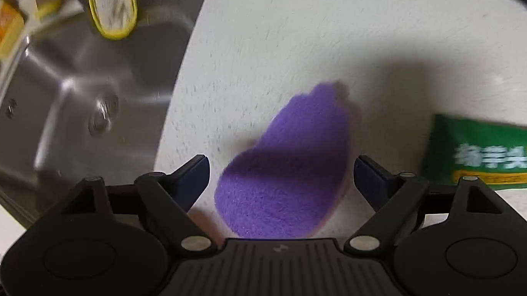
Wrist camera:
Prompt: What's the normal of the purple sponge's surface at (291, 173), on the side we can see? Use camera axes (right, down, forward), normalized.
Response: [-0.31, -0.28, -0.91]

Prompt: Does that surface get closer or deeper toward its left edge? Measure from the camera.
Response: Deeper

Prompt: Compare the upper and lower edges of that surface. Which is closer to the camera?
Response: The lower edge

